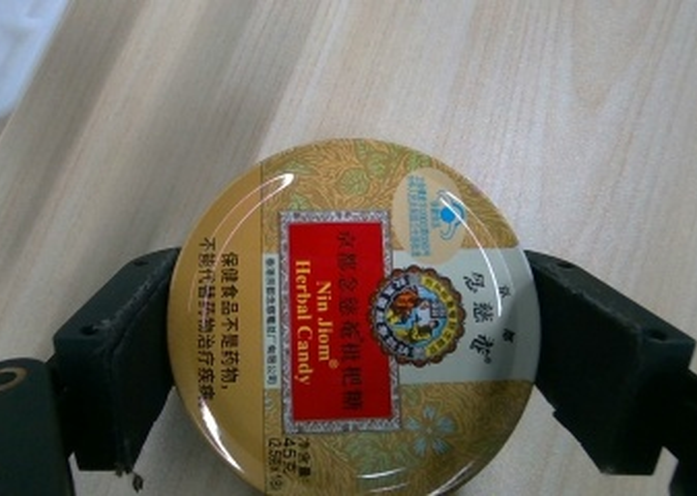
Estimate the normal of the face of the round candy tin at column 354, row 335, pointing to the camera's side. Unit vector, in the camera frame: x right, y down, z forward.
[0.10, -0.15, -0.98]
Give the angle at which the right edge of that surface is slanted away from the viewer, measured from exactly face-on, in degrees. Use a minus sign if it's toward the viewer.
7
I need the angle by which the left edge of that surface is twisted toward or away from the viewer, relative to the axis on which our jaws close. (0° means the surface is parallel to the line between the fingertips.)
0°
